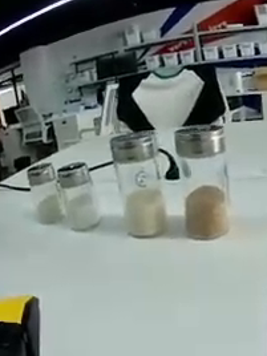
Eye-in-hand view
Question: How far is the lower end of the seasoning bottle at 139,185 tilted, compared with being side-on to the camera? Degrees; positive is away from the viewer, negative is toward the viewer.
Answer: 20

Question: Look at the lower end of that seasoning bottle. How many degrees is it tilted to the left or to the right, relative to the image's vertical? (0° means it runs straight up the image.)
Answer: 9° right

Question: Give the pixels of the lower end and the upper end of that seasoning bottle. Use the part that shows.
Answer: 148,237 and 131,133

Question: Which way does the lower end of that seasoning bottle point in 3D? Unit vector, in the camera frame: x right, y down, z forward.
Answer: x=0.15, y=0.94, z=0.30

